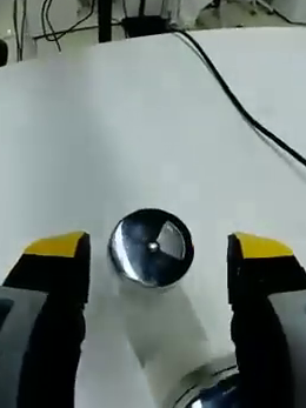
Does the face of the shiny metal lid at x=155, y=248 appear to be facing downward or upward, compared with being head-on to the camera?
up
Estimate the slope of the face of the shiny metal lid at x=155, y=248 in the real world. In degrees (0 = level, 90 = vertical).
0 degrees
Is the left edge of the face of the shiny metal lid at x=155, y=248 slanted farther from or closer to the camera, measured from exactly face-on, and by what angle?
6 degrees closer
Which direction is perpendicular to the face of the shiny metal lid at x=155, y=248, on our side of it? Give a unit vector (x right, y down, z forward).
x=0.10, y=-0.37, z=-0.92
